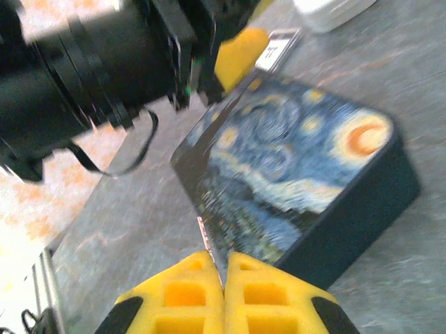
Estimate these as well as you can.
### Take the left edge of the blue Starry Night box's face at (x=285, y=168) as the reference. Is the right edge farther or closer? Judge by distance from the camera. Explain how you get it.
Normal (right, down, forward): [-0.65, -0.45, -0.62]
Result: Closer.

